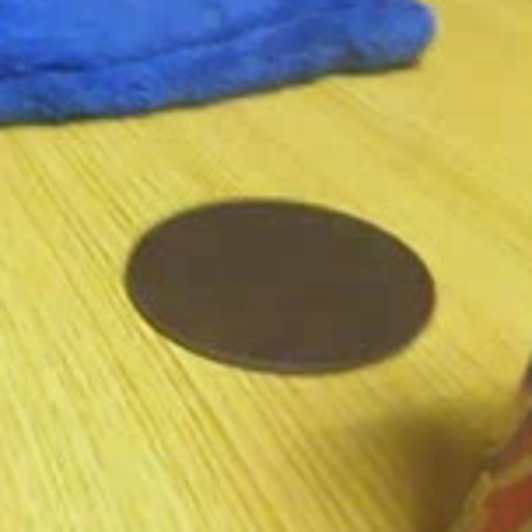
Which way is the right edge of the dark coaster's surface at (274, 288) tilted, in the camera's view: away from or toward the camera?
Away from the camera
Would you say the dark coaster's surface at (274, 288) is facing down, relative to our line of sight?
No
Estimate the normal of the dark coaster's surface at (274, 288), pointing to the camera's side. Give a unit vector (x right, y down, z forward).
x=0.12, y=-0.83, z=-0.54
